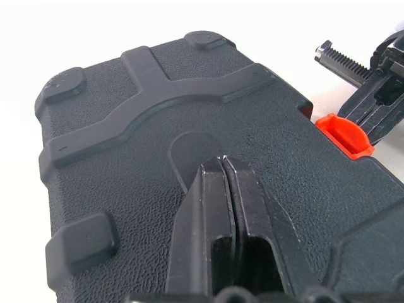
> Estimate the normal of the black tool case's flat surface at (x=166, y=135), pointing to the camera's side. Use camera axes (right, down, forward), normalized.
x=-0.03, y=-0.57, z=-0.82
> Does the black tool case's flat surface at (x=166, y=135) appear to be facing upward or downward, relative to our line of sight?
Up
